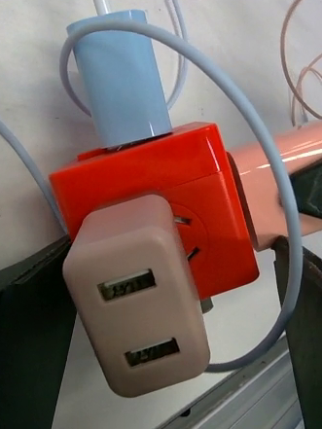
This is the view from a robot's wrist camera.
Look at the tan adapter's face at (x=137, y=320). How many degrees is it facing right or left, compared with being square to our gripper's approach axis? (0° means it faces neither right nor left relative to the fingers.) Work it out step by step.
Normal (right, down, forward): [0.01, 0.32, -0.95]
Fingers: [0.07, -0.80, 0.60]
Result: right by 8°
